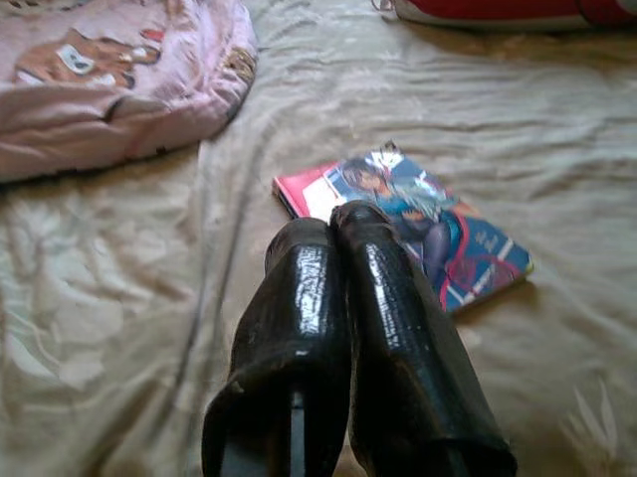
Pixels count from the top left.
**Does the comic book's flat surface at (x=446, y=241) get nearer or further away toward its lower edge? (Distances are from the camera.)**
nearer

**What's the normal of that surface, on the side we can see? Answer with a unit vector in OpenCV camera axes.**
(-0.12, -0.69, -0.71)

